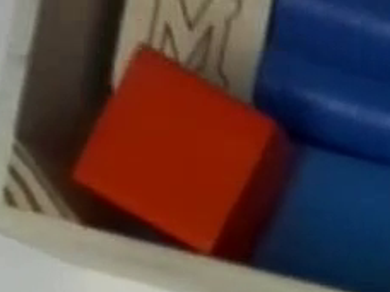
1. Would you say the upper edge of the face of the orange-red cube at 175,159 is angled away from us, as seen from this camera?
yes
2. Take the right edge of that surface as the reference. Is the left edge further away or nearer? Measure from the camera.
further away
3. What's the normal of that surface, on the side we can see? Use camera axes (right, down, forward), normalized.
[-0.18, -0.26, -0.95]
